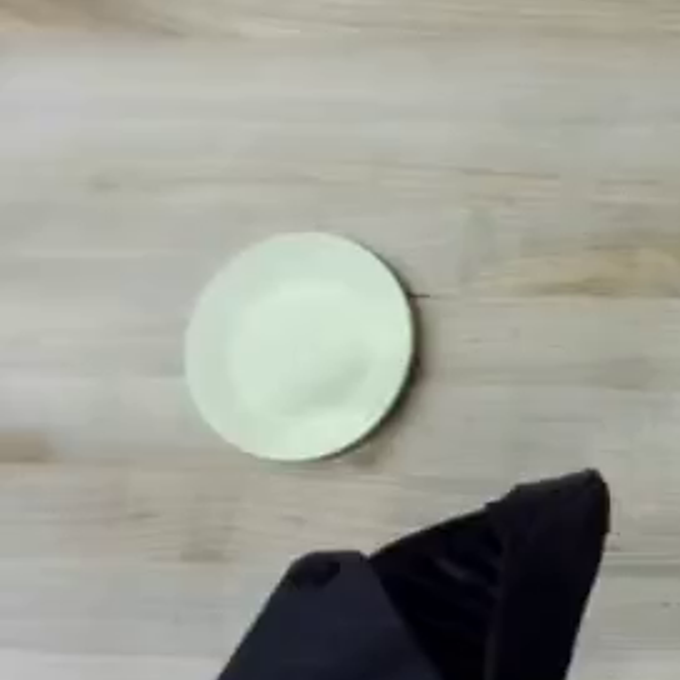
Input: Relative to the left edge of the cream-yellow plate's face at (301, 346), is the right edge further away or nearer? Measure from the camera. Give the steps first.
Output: Normal (right, down, forward): x=-0.51, y=-0.19, z=-0.84
Result: Nearer
